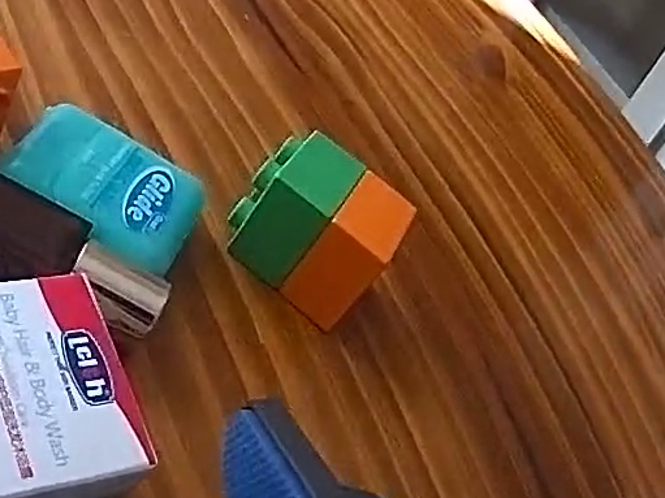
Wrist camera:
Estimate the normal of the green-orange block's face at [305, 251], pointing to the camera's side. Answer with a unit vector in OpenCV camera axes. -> [-0.35, 0.47, -0.81]
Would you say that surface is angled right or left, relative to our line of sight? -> left
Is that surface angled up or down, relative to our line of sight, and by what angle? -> down by 30 degrees
